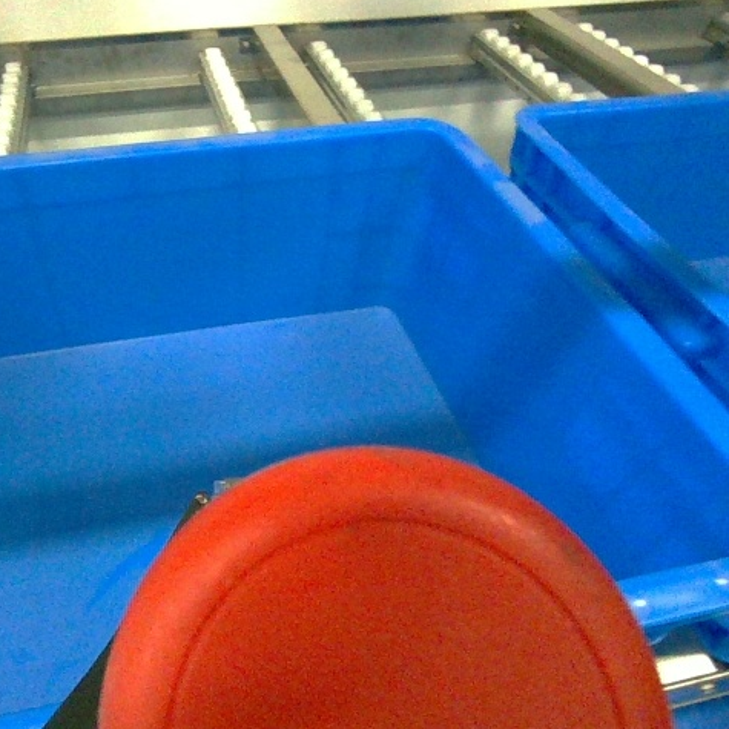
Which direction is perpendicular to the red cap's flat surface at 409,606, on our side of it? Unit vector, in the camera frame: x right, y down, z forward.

[0.17, -0.28, -0.94]

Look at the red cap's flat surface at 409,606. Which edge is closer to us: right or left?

Left.

